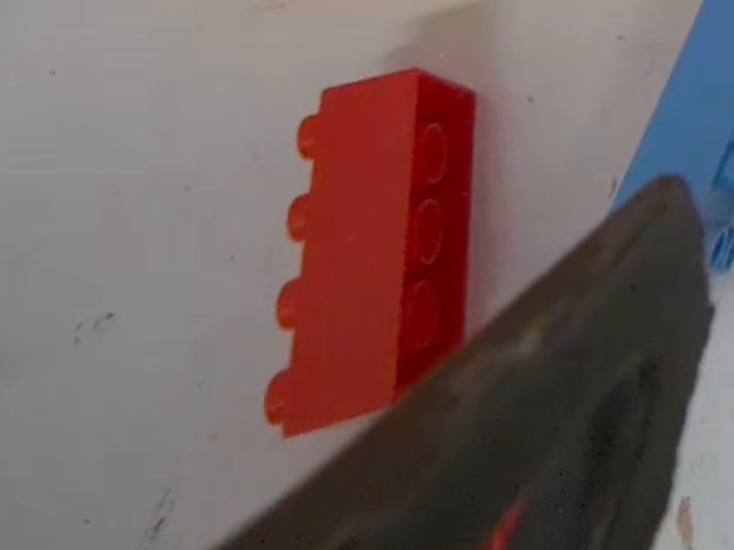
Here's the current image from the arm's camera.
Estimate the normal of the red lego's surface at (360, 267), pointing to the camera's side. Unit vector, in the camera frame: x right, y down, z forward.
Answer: (-0.46, -0.08, -0.89)
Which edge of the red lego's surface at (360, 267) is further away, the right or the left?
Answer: Left
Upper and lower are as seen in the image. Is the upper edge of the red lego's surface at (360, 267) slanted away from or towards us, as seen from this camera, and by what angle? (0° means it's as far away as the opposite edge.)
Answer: Away by 6 degrees
